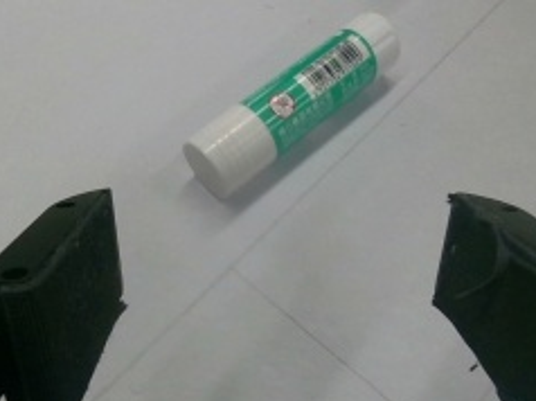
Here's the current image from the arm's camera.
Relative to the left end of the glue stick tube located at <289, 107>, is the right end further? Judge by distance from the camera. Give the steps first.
Ends: right <391, 27>; left <197, 178>
Axis, left to right (right, down, forward): [0.73, -0.60, 0.33]
Result: yes

